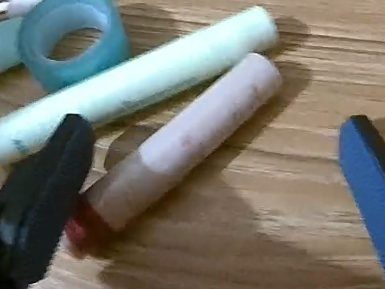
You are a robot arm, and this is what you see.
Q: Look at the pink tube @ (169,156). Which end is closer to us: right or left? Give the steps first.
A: Ends: right (272,63); left (63,244)
Axis, left to right (right, down, forward): (0.73, -0.66, 0.20)
Result: left
